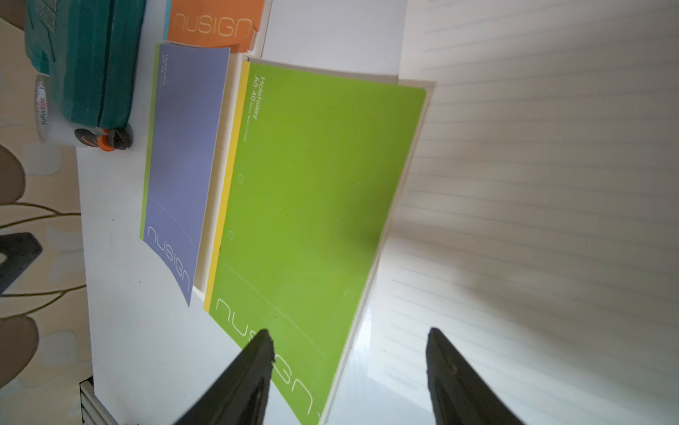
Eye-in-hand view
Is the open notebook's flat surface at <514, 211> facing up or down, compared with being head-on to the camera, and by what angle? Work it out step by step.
Normal (right, down, forward): (-0.49, 0.06, -0.87)
Result: down by 3 degrees
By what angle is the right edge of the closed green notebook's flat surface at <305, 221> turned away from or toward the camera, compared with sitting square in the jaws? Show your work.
Normal (right, down, forward): (-0.49, 0.06, -0.87)
Line between the fingertips: (1.00, 0.01, -0.01)
Result: toward by 29 degrees
